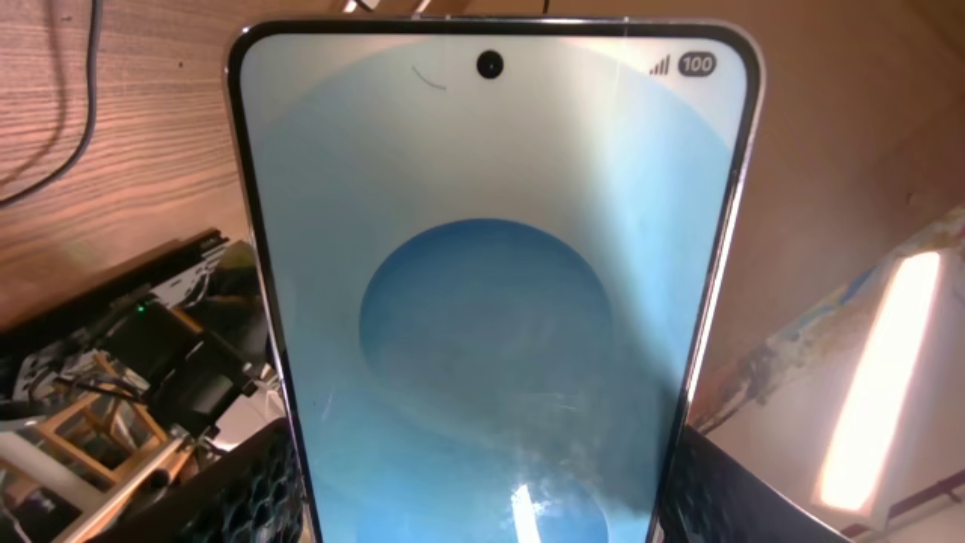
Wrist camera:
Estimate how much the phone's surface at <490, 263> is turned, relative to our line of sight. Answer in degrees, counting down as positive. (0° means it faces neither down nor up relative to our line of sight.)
23
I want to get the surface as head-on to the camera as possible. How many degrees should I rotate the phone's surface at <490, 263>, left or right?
turn it 1 deg right
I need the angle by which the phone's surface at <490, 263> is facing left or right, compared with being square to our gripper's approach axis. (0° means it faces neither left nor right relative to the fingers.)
1 deg left
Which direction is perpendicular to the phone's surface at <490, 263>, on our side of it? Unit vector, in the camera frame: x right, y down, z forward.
(-0.03, 0.40, -0.91)
